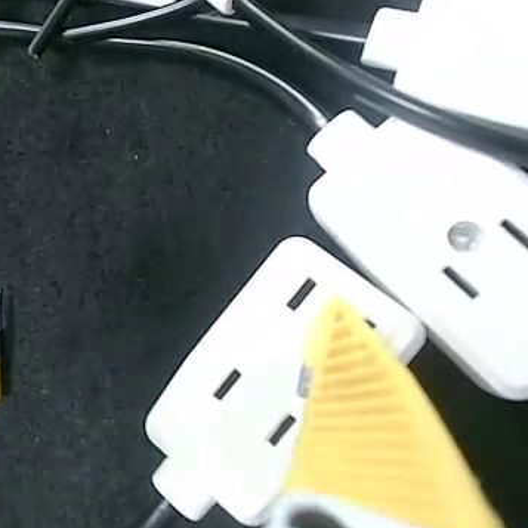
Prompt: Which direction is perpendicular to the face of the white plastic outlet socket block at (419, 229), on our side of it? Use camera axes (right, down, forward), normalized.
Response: x=-0.04, y=-0.06, z=-1.00

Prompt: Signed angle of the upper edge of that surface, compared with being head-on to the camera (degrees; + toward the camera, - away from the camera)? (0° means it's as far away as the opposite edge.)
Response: -6

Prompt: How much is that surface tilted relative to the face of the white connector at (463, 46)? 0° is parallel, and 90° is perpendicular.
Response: 3°.

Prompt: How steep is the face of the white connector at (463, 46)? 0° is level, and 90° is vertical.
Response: 4°.

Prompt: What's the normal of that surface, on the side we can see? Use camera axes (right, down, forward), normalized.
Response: x=-0.08, y=-0.07, z=-0.99

